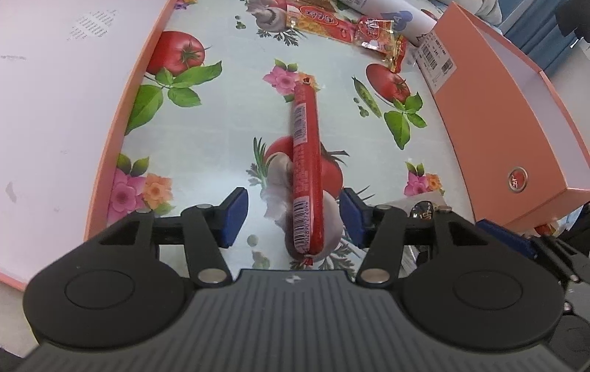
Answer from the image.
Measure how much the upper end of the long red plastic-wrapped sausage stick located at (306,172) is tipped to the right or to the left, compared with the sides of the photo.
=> 2° to the left
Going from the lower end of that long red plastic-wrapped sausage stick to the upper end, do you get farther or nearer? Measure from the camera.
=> Farther
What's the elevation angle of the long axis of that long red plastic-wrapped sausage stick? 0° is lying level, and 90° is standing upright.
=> 1°
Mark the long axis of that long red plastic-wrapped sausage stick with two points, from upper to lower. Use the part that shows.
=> (303,79) and (308,265)
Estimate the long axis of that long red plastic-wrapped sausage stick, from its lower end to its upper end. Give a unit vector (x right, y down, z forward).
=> x=0.00, y=-0.90, z=0.43
